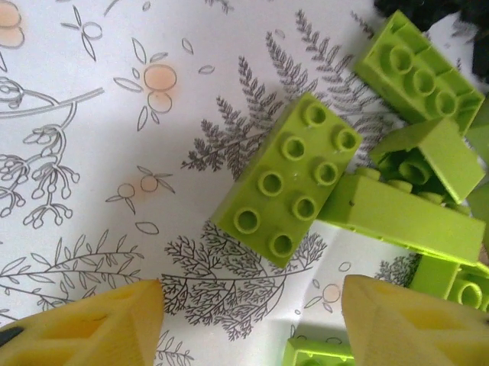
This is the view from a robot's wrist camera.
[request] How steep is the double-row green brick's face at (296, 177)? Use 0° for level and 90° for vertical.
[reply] 1°
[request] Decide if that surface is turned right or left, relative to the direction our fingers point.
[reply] right
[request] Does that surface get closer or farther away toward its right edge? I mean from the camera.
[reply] farther away
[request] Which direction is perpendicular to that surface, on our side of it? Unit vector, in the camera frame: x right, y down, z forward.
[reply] (0.24, -0.02, -0.97)
